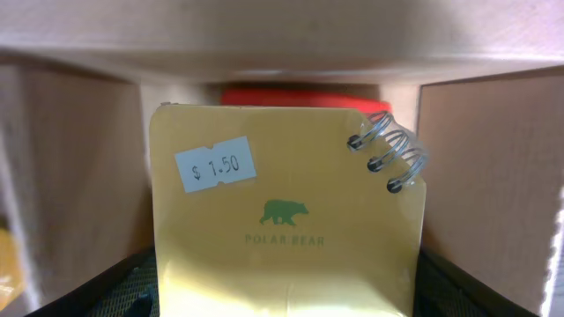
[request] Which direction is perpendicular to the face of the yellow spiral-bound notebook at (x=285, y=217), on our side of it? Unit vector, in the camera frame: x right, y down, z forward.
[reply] [0.01, 0.12, -0.99]
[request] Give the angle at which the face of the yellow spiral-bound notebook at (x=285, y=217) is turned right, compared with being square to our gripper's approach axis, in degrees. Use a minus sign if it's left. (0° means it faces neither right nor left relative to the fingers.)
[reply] 1
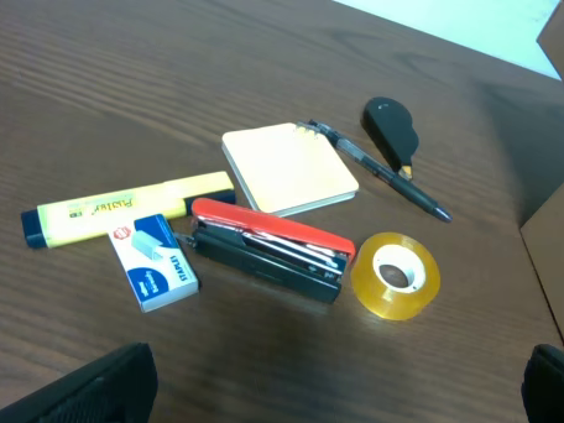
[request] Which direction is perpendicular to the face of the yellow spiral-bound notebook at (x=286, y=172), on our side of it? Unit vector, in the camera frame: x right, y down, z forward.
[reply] [0.15, -0.60, -0.78]
